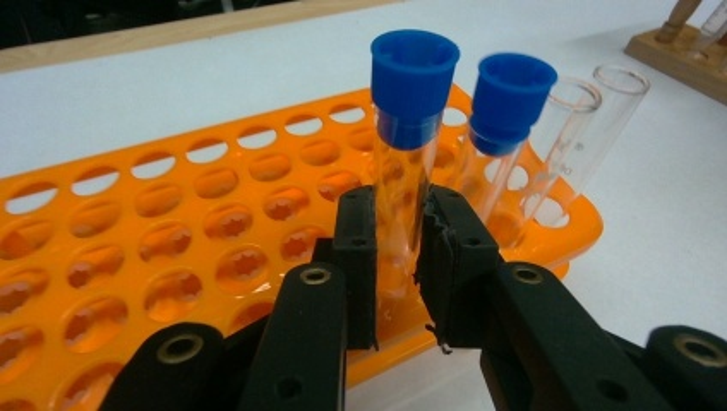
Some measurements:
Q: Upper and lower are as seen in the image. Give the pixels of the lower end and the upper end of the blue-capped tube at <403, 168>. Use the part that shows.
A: <395, 298> and <412, 30>
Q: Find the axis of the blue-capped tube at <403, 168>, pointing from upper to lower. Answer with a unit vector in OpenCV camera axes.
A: [0.02, 0.73, 0.68]
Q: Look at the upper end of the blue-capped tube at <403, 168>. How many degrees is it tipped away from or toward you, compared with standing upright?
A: away from me by 6°
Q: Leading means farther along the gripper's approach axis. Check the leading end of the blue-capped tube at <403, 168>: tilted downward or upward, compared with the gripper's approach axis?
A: downward
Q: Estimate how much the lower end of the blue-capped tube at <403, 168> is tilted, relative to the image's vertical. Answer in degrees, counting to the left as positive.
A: 4
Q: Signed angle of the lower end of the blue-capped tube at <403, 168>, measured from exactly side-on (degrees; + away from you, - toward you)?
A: 43
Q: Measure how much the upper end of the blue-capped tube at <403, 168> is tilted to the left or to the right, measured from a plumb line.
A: to the left by 3°
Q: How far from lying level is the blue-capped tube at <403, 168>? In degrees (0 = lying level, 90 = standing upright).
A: 83°
